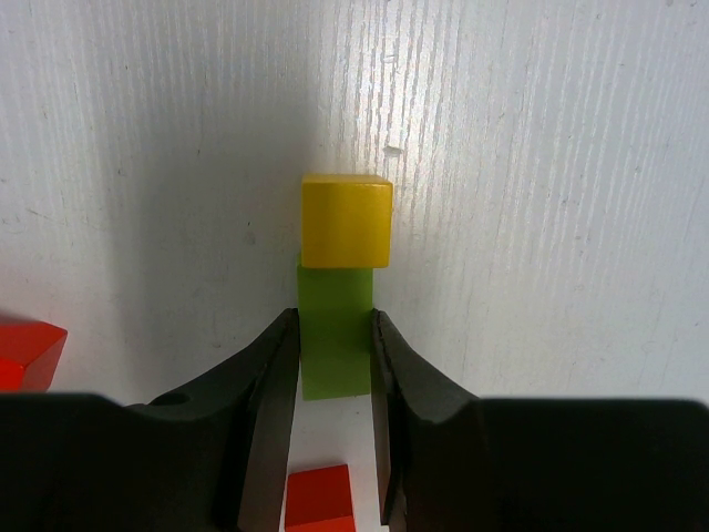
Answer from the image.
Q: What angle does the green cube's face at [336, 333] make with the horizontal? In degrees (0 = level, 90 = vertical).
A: 3 degrees.
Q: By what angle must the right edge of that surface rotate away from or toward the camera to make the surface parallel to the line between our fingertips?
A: Turn it toward the camera by 8 degrees.
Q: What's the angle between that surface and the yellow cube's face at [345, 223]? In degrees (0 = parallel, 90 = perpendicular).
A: 1 degree.
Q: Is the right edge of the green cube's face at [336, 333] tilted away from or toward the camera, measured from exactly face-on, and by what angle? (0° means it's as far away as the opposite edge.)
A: Away by 6 degrees.
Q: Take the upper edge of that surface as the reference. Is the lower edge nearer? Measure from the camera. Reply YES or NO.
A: NO
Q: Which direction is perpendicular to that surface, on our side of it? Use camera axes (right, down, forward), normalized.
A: [0.13, 0.28, -0.95]
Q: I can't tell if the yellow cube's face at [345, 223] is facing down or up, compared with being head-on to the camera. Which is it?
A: Down.
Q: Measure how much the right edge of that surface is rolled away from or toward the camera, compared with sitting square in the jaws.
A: Away by 7 degrees.
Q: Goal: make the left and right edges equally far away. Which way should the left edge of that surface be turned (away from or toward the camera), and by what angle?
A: Turn it away from the camera by 6 degrees.
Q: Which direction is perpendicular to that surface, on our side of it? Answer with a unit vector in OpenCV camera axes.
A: [0.12, 0.28, -0.95]
